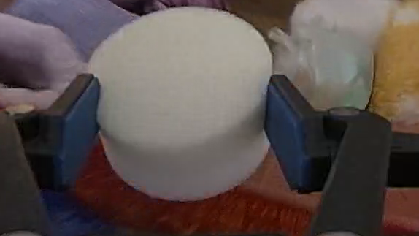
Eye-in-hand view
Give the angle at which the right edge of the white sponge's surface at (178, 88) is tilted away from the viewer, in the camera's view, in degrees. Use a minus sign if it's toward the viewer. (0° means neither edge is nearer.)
-7
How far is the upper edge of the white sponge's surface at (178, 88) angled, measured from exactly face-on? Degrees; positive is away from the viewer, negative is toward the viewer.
28
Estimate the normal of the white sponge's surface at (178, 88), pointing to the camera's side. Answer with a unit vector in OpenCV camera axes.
[-0.06, -0.42, -0.91]
